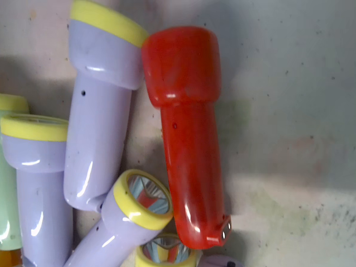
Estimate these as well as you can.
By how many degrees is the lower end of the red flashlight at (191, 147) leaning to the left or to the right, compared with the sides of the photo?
right by 7°
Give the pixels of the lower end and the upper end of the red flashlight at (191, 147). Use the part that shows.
(204, 249) and (176, 27)
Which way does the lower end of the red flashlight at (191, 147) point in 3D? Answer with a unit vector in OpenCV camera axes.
[0.14, 0.99, 0.01]
